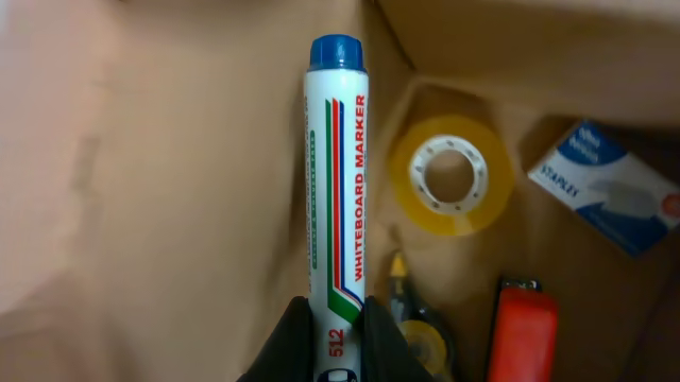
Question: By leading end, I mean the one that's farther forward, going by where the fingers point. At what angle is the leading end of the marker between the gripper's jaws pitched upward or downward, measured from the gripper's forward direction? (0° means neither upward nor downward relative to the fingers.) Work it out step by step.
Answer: Ends: upper (340, 35); lower (332, 381)
Axis, lower to upper (right, down, forward): x=0.02, y=-0.99, z=-0.12
Fingers: x=0.01, y=-0.44, z=0.90
Result: 71° upward

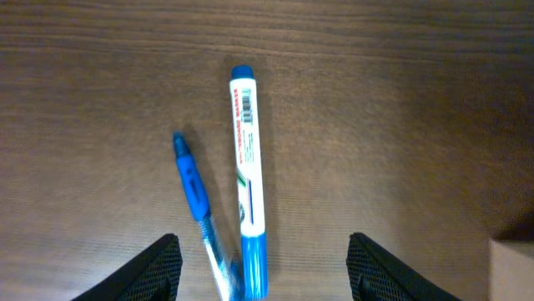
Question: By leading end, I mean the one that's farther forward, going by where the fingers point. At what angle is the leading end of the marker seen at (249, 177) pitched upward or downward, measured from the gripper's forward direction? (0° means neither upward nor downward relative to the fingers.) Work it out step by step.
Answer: Ends: upper (242, 65); lower (256, 298)
Axis, lower to upper (right, down, forward): x=-0.06, y=-1.00, z=0.00
Fingers: x=0.01, y=-0.44, z=0.90
Result: 64° upward

